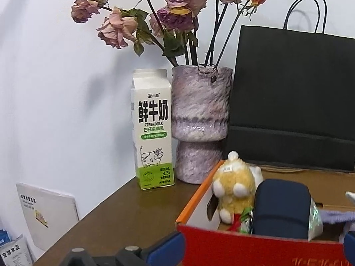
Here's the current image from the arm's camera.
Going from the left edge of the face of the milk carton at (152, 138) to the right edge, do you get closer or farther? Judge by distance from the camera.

Farther

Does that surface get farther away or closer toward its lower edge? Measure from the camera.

Farther away

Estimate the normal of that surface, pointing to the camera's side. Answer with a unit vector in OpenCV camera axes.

(0.27, 0.17, -0.95)

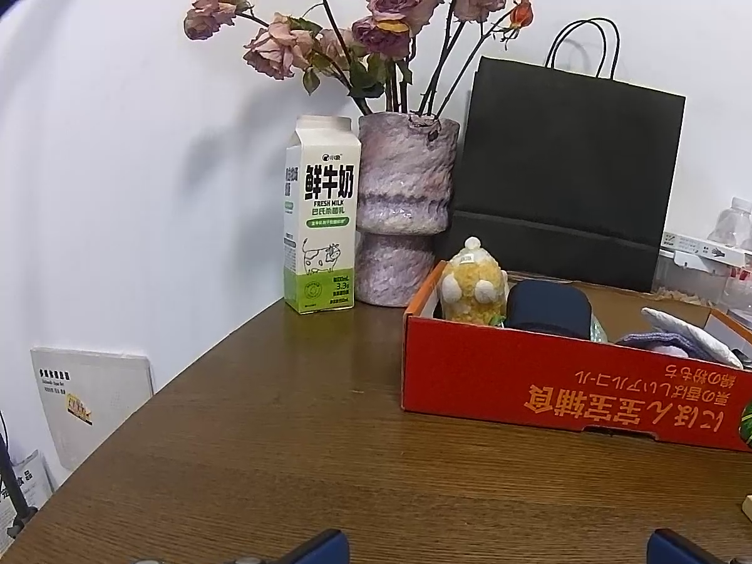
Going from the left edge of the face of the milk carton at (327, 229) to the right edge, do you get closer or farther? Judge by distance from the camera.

Farther

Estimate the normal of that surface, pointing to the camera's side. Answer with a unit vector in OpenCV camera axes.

(0.42, 0.20, -0.88)

